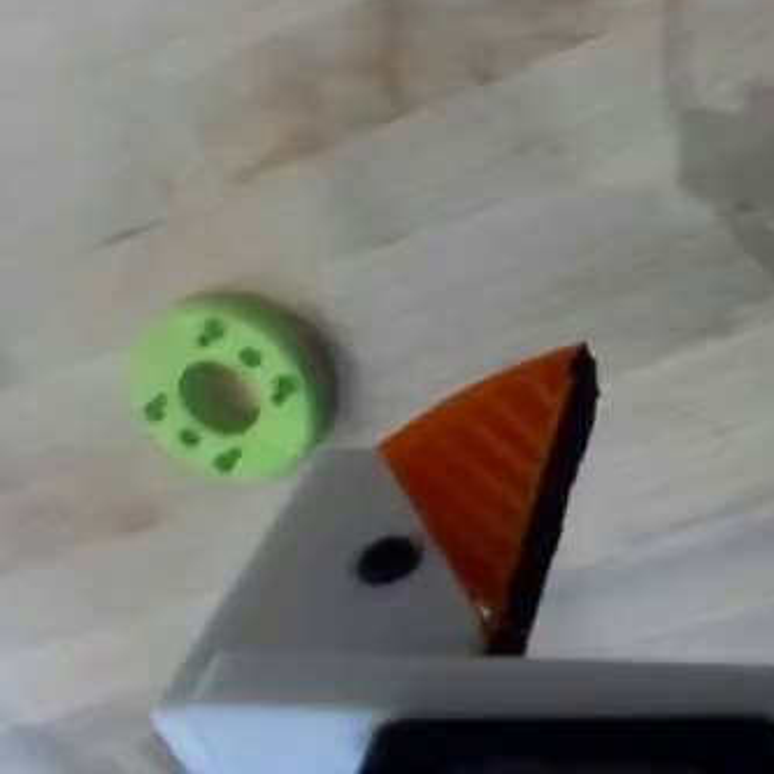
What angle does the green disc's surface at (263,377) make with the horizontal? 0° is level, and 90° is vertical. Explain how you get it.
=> Normal (right, down, forward): x=-0.41, y=0.41, z=-0.81
Up: x=-0.42, y=0.41, z=-0.81
Result: 1°.
